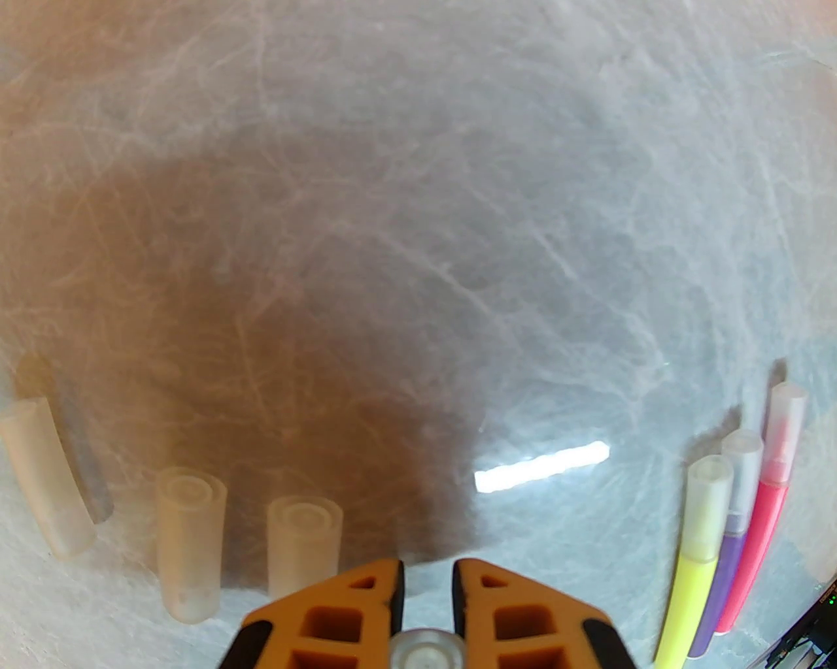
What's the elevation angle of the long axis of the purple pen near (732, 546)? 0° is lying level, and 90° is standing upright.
2°
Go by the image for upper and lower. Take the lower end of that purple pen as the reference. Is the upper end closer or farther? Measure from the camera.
closer
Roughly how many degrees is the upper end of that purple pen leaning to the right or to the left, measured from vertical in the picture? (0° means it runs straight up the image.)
to the right by 14°
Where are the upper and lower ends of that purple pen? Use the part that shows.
(753, 429) and (694, 658)
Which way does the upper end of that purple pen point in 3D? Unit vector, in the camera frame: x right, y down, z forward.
(-0.25, -0.94, -0.22)
